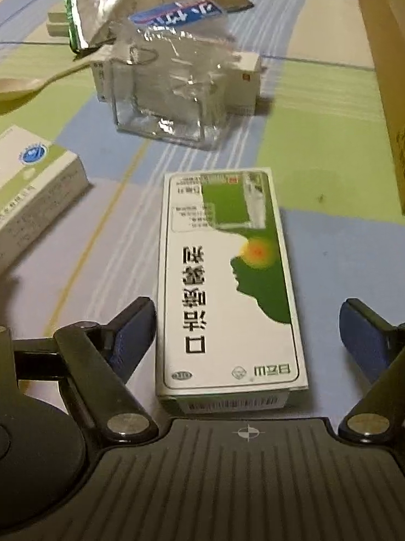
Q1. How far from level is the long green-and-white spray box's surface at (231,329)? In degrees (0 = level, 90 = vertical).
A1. 1°

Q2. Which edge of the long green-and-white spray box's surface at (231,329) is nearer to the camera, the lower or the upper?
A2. lower

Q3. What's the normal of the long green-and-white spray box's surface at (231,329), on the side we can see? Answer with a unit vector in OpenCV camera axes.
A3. (-0.08, -0.52, -0.85)

